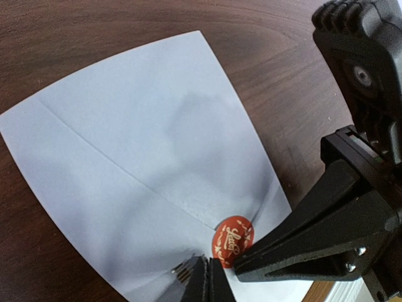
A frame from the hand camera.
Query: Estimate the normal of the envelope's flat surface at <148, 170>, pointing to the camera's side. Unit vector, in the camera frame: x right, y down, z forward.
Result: [0.52, -0.13, -0.84]
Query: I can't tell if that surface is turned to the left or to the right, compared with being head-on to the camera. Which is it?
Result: Right
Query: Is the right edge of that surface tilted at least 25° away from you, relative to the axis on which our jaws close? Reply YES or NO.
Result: YES
